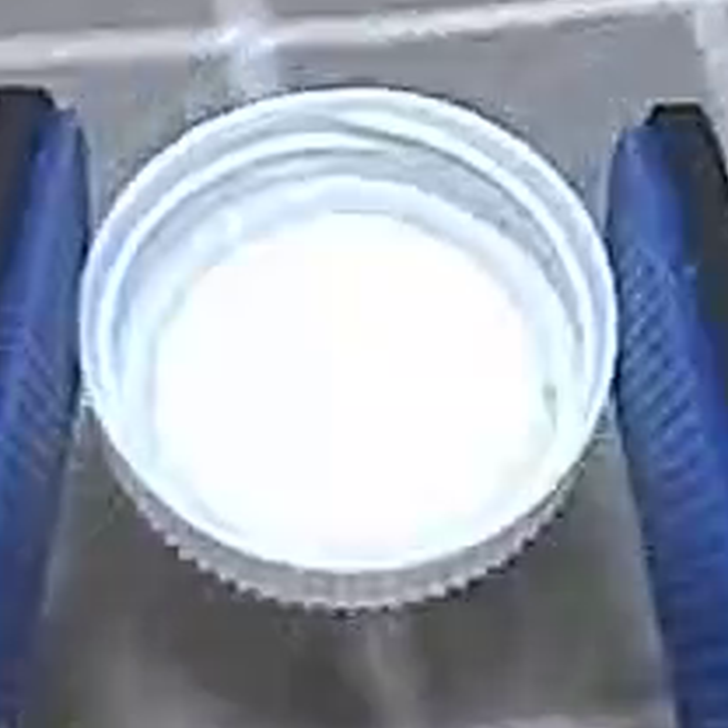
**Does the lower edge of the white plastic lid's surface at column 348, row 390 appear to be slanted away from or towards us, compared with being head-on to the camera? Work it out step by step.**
Normal (right, down, forward): x=0.03, y=-0.33, z=-0.94
Result: Towards

